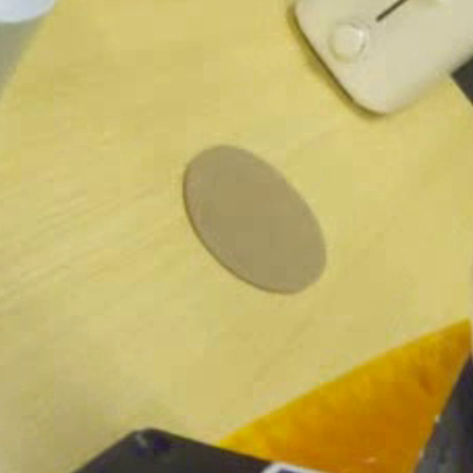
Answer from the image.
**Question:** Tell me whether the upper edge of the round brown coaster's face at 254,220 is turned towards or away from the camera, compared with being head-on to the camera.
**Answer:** away from the camera

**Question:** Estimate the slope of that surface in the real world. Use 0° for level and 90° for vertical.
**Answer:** 1°

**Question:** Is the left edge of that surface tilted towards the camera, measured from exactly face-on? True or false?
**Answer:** true

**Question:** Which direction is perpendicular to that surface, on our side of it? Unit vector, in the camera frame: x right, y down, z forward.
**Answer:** [0.58, -0.45, -0.68]

